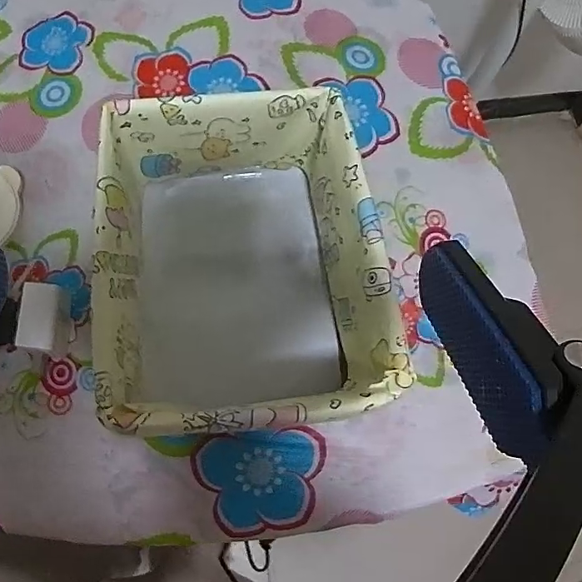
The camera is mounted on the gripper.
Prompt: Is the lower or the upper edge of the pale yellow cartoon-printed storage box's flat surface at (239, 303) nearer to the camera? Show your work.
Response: Normal (right, down, forward): [0.13, -0.27, -0.95]
Result: lower

